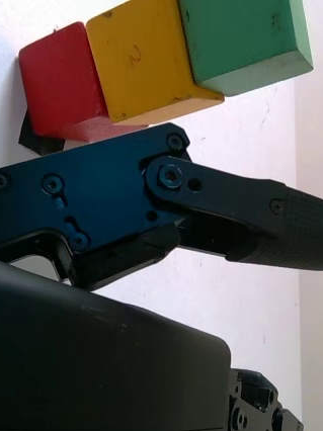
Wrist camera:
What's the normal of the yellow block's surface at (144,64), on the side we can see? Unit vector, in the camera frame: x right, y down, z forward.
x=-0.50, y=0.21, z=-0.84

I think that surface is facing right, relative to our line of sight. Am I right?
no

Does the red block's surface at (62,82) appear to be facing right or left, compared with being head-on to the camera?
left

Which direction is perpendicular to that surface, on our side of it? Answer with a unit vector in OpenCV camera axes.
x=-0.48, y=0.10, z=-0.87

